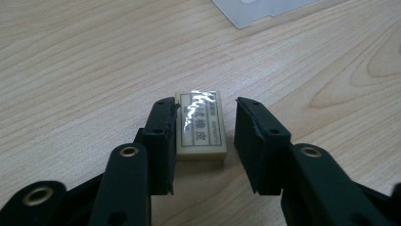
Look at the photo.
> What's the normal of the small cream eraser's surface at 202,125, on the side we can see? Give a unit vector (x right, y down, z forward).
(0.00, -0.48, -0.87)
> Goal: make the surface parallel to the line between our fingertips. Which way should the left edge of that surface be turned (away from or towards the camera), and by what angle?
turn it towards the camera by 4 degrees
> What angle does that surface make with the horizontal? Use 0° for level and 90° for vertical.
4 degrees
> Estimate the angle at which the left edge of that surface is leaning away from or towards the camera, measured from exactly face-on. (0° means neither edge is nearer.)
0 degrees
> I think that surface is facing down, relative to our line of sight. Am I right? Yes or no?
no
